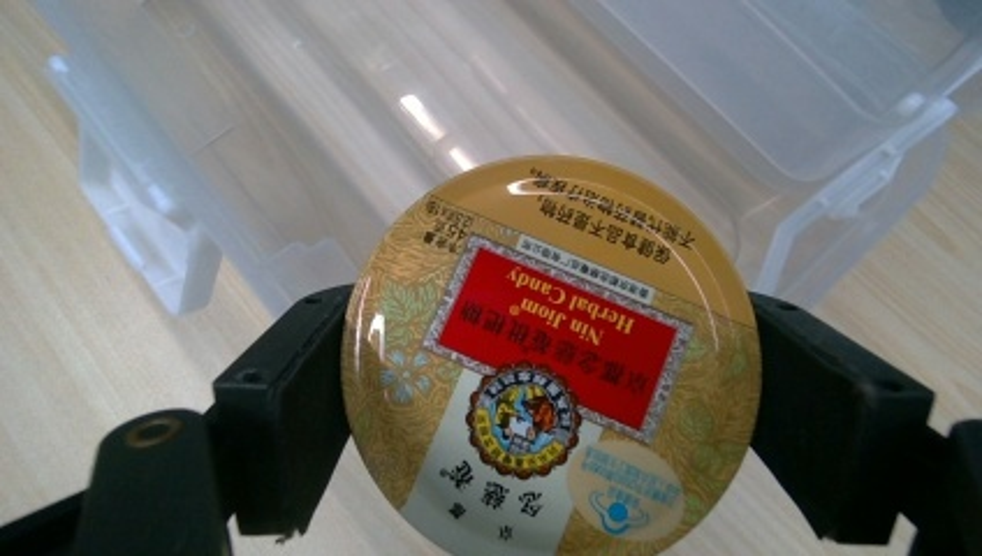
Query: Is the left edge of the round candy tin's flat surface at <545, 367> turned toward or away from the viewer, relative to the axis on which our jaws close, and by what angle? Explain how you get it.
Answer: Normal (right, down, forward): (-0.01, -0.10, -1.00)
Line between the fingertips: (1.00, 0.01, 0.01)
Result: away by 1°
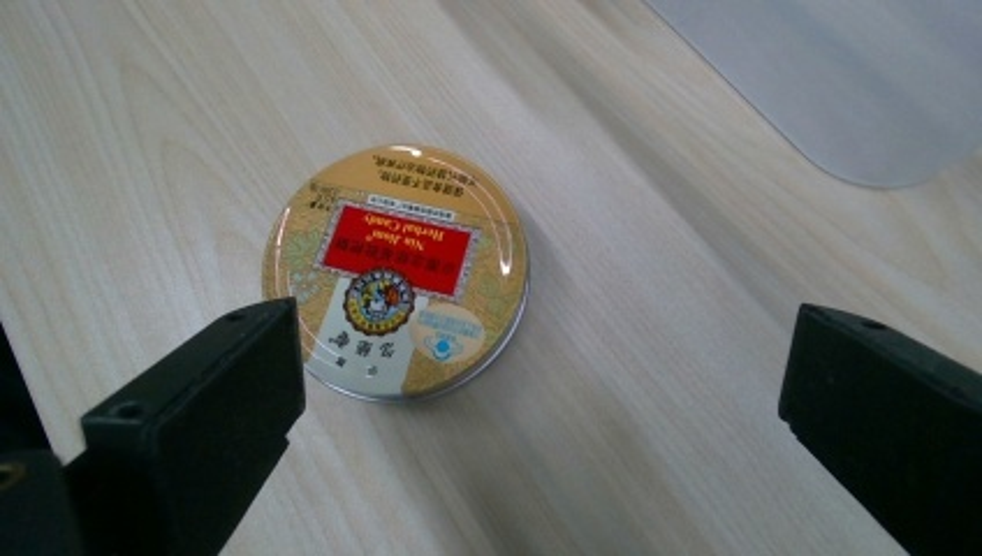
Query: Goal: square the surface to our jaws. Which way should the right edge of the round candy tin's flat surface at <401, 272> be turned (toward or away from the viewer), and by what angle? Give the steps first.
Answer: Normal (right, down, forward): (-0.03, -0.32, -0.95)
Line between the fingertips: (1.00, 0.01, 0.01)
Result: turn it away from the viewer by 2°
